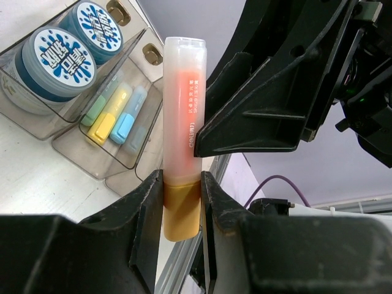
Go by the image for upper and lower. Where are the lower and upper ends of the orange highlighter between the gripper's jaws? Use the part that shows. <180, 241> and <186, 37>
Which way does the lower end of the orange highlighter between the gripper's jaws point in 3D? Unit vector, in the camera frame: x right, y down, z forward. x=-0.04, y=0.97, z=0.23
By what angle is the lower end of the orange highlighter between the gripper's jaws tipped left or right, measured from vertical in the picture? 1 degree left.
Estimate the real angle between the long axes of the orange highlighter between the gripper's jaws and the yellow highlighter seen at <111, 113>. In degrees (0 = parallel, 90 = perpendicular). 58 degrees.
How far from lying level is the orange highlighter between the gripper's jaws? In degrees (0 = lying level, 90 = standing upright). 25 degrees.
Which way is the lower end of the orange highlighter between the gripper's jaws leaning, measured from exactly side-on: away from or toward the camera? Away.
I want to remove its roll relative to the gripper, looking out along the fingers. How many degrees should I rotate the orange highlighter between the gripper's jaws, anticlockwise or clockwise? Turn it 2 degrees anticlockwise.
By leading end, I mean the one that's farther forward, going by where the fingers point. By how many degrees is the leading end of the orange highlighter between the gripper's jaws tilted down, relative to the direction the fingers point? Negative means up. -53
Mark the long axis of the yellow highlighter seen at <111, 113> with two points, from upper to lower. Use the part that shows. <128, 84> and <94, 142>
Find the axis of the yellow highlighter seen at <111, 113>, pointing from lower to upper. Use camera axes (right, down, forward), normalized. x=0.12, y=-0.71, z=0.69
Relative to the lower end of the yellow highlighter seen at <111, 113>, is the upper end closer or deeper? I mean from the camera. Deeper.
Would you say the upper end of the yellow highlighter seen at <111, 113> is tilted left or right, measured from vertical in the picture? Right.
